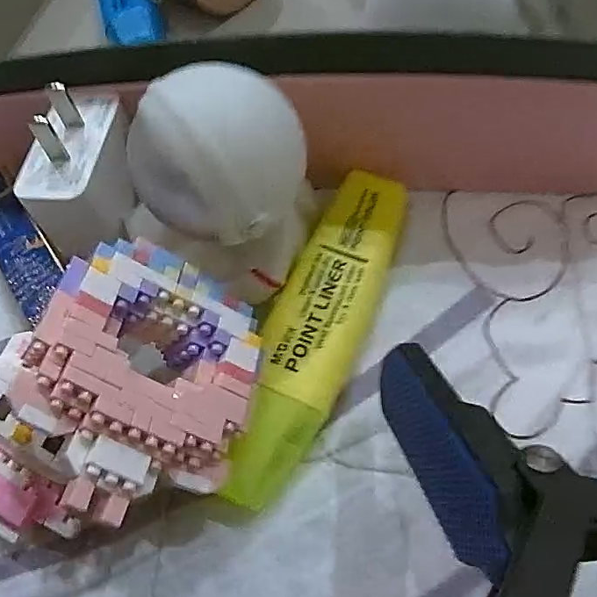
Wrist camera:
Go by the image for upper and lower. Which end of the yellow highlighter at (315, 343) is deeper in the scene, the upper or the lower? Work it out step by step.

Ends: lower (241, 505); upper (377, 175)
Axis, upper to lower (right, down, forward): x=-0.35, y=0.84, z=-0.42
Result: the upper end

